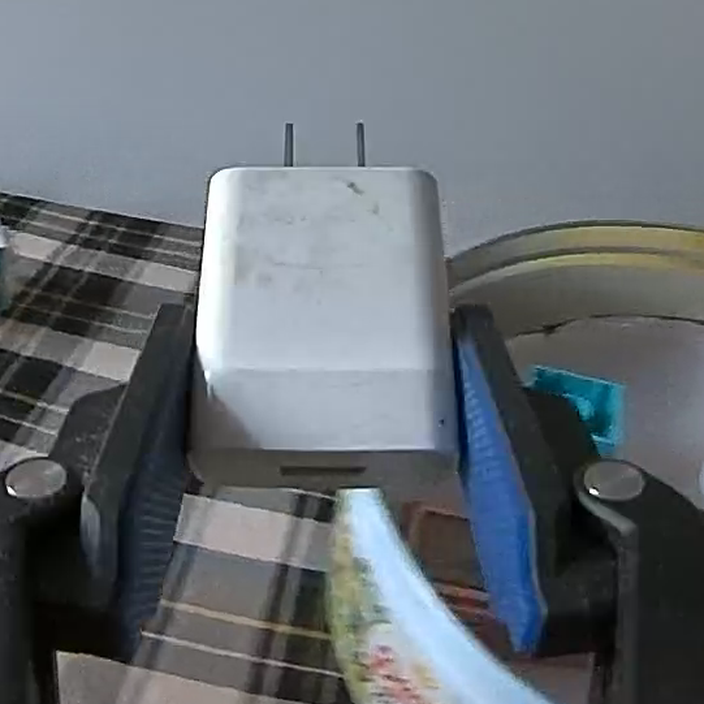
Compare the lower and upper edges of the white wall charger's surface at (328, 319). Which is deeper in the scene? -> The upper edge
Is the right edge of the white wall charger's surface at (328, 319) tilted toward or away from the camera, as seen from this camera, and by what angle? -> 2 degrees away from the camera
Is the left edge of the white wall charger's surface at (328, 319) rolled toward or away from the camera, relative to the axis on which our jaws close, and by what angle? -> 1 degree toward the camera
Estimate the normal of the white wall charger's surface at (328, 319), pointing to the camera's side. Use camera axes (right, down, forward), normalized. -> [0.05, -0.36, -0.93]
